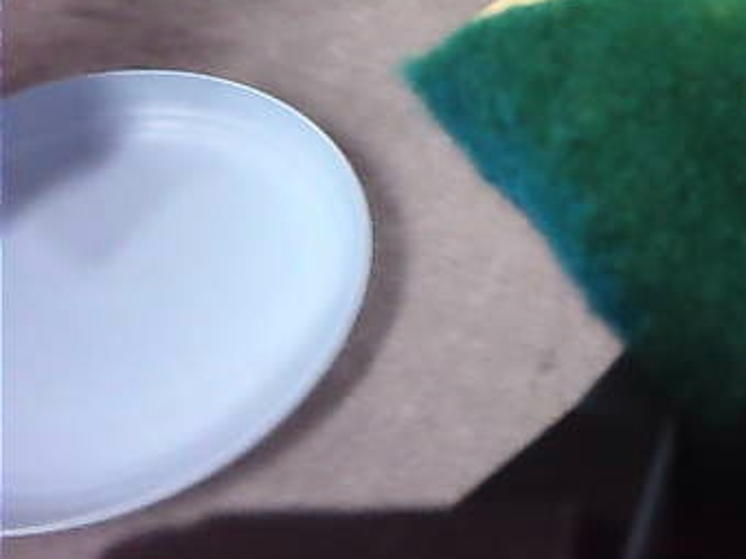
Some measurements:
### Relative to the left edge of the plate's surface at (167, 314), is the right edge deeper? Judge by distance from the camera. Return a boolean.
false

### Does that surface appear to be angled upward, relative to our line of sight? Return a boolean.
true

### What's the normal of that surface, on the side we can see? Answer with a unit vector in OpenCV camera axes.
x=-0.14, y=-0.46, z=-0.88

